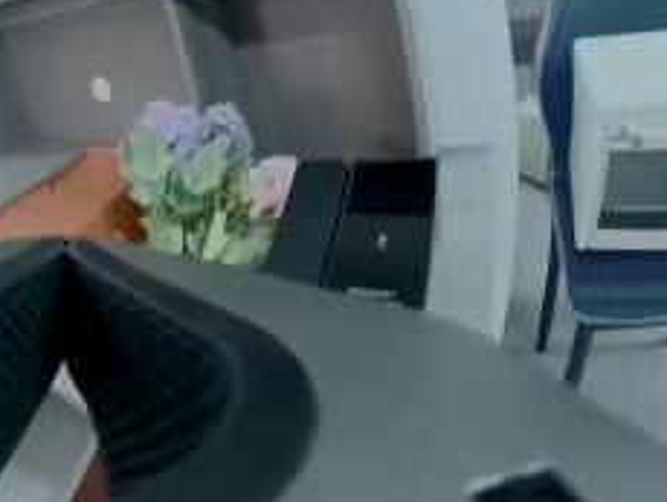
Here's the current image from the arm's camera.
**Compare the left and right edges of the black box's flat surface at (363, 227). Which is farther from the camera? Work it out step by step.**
Normal (right, down, forward): x=-0.19, y=-0.52, z=-0.83
Result: left

